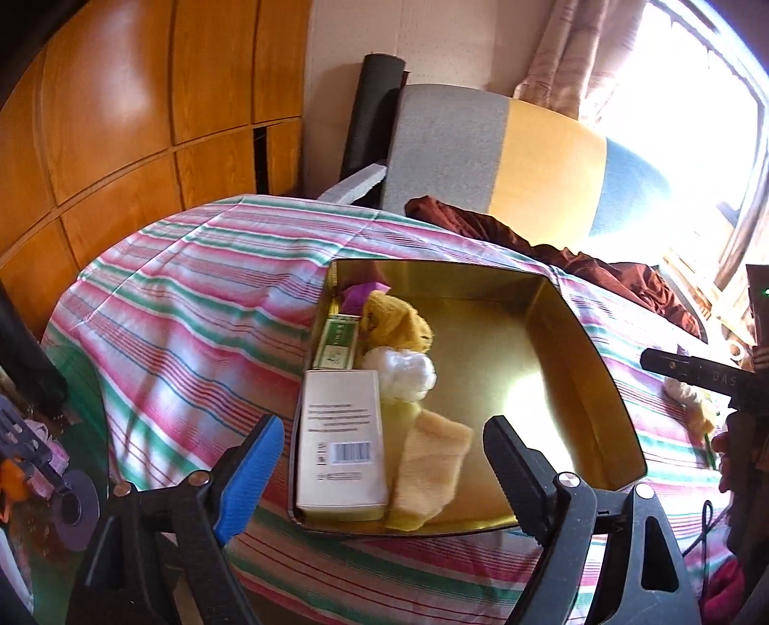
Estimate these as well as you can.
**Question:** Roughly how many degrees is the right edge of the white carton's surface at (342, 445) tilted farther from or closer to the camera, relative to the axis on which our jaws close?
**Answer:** farther from the camera by 1 deg

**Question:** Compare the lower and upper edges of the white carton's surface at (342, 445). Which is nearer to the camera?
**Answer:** the lower edge

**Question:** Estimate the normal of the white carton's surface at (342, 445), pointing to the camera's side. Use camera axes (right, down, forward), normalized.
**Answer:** (0.03, -0.76, -0.65)

